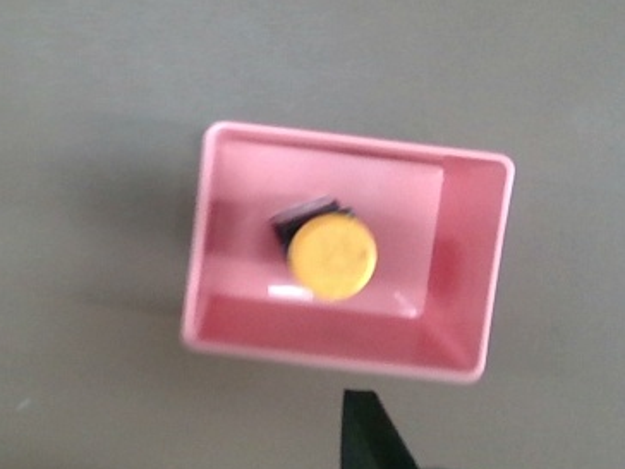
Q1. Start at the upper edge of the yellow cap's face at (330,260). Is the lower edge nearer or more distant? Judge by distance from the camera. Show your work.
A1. Normal (right, down, forward): (0.13, 0.18, -0.98)
Result: more distant

